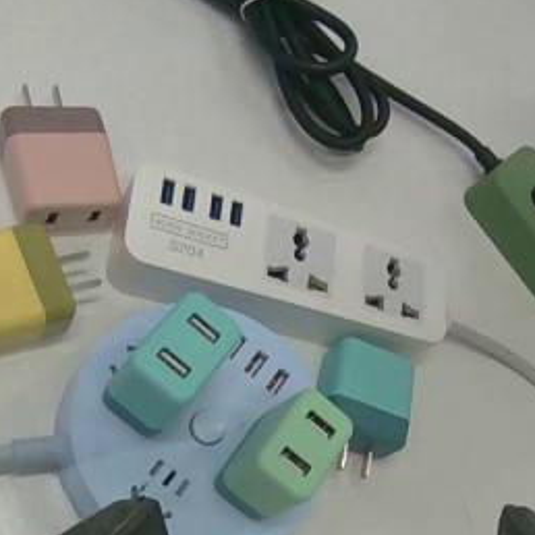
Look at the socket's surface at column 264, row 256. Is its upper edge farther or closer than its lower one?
Farther.
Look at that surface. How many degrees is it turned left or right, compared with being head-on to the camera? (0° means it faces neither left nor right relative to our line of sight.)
25° right.
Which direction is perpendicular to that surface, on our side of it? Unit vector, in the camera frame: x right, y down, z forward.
(0.38, -0.42, -0.82)
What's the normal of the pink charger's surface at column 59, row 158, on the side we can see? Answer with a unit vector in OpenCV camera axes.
(0.37, -0.39, -0.84)
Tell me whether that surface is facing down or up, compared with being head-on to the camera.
Up.
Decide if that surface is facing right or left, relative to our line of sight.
Right.
